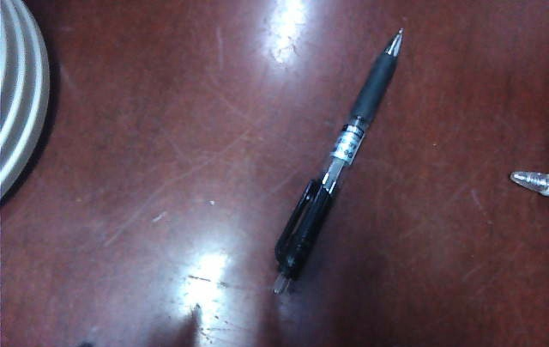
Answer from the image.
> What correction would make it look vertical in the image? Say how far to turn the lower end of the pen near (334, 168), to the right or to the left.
Turn it 27° to the right
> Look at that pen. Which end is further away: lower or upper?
The upper end
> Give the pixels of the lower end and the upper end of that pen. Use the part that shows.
(272, 291) and (404, 29)
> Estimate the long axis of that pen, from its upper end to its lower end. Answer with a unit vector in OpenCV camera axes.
(-0.46, 0.86, -0.21)
